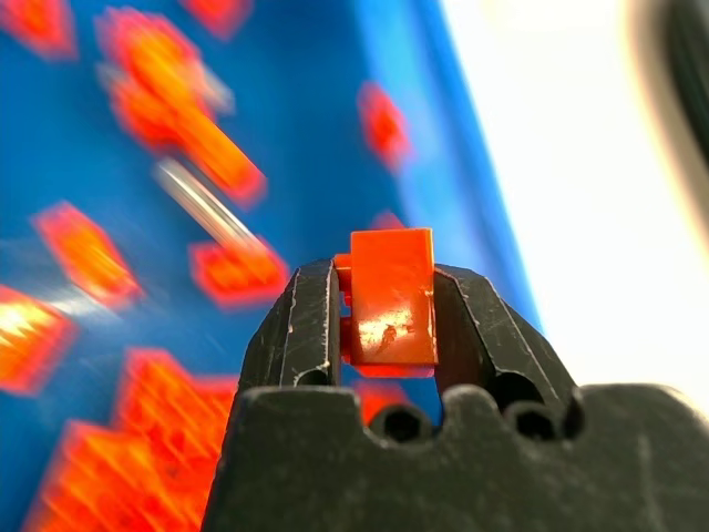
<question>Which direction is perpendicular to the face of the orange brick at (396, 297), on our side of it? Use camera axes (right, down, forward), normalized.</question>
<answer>x=-0.15, y=-0.29, z=-0.95</answer>
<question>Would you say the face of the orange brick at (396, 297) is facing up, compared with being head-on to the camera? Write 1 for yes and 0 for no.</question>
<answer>1</answer>
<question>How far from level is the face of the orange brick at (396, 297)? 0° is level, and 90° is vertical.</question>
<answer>21 degrees</answer>
